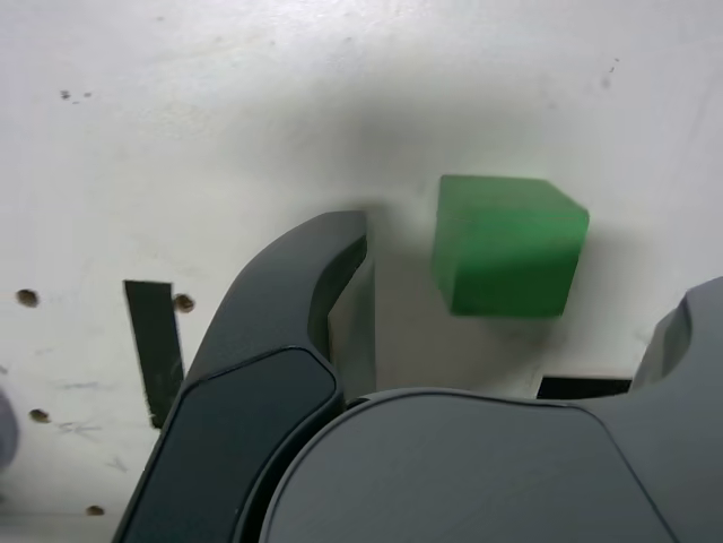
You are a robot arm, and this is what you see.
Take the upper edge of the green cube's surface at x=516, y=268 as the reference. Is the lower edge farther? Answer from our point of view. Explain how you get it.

Normal (right, down, forward): [-0.05, 0.38, -0.92]
Result: Yes

